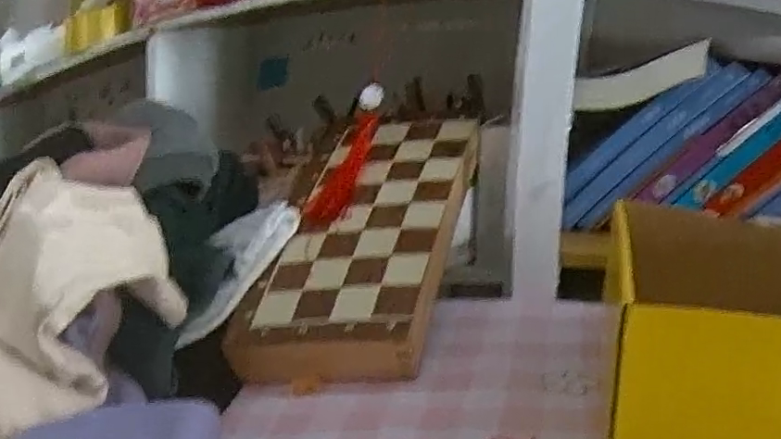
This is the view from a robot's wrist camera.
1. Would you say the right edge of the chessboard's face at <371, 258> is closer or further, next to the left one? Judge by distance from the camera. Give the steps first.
Normal (right, down, forward): x=-0.17, y=-0.77, z=-0.62
Result: closer
